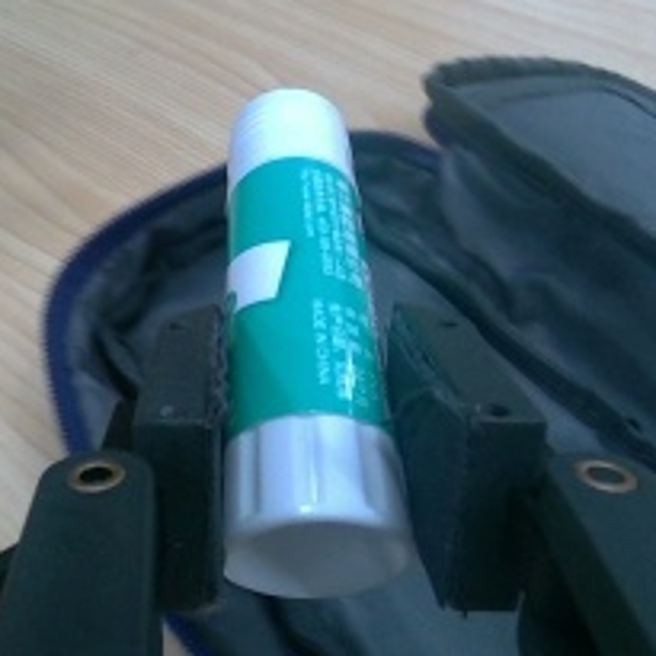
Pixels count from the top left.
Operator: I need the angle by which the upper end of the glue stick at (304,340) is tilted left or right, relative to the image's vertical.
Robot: 5 degrees left
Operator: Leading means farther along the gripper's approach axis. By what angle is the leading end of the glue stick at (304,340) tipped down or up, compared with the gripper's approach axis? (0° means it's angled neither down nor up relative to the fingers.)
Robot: 33 degrees up
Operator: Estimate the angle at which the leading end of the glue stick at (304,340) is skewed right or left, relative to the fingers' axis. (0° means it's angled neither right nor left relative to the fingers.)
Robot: 1 degree left
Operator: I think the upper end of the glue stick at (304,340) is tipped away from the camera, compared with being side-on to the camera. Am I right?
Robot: yes
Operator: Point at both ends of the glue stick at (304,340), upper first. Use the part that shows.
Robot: (282,90) and (327,596)
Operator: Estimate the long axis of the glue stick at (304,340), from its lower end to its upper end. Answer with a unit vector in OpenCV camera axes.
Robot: x=-0.09, y=-0.78, z=0.62
